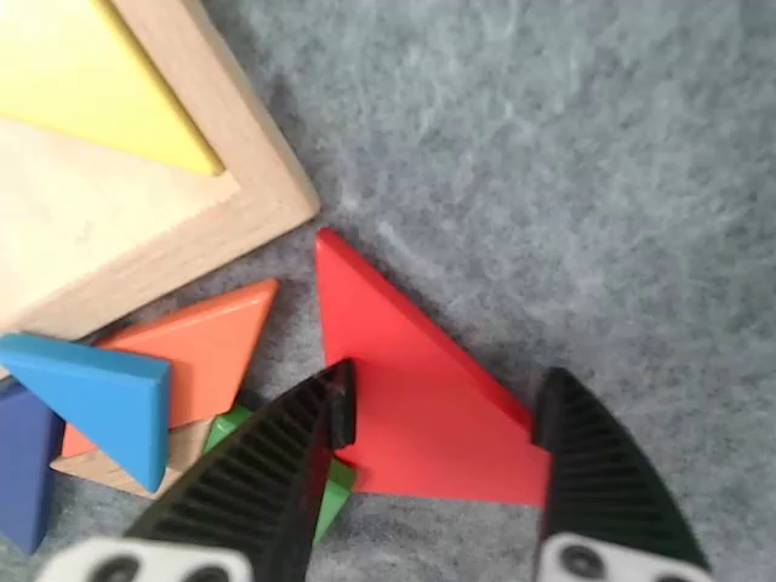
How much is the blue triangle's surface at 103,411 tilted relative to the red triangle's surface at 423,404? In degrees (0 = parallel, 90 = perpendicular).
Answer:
6°
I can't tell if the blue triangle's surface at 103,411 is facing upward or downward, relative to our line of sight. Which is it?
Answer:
down
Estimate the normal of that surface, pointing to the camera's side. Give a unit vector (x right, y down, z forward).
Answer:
[0.00, 0.49, -0.87]
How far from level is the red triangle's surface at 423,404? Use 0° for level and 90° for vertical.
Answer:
6°
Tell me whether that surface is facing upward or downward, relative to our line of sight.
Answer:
down
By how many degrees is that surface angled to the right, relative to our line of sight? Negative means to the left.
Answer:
-4
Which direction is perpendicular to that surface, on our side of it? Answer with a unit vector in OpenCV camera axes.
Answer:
[-0.11, 0.50, -0.86]
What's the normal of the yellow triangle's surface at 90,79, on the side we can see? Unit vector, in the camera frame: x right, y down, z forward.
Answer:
[-0.02, 0.46, -0.89]
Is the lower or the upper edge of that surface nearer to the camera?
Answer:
upper
